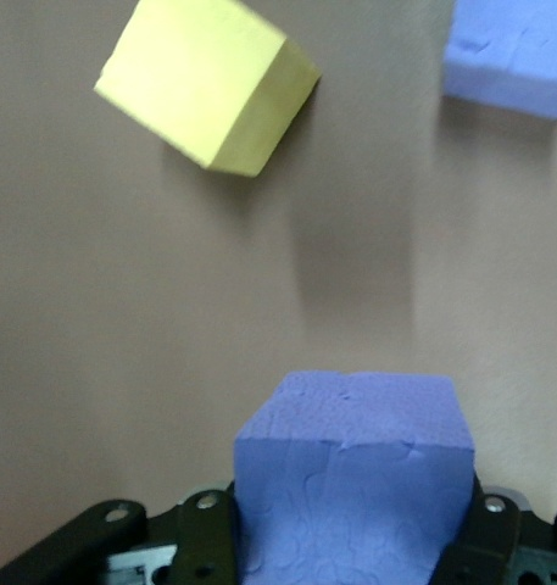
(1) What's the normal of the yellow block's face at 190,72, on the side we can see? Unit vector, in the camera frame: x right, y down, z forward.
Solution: (-0.31, 0.17, -0.93)
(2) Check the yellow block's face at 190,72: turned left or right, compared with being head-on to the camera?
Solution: Left.
